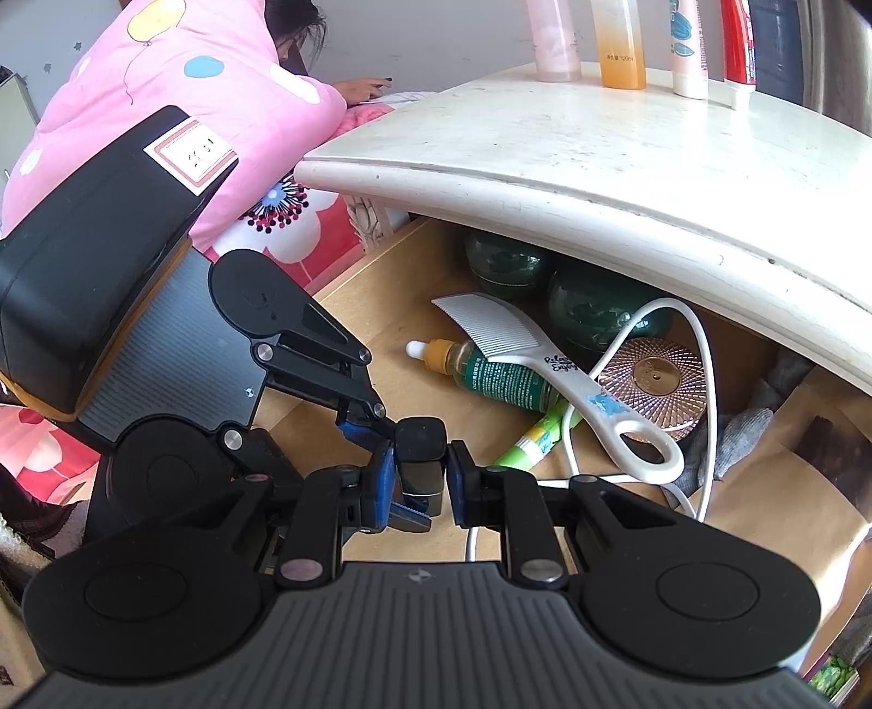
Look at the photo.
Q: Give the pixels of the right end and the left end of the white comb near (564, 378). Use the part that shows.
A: (678, 475) and (444, 285)
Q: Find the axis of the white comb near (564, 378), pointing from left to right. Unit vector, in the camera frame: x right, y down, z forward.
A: x=0.35, y=0.42, z=-0.84
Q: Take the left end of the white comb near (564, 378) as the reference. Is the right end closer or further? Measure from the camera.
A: Closer
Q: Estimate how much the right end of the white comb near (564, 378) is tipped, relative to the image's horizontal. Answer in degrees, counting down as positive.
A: 39
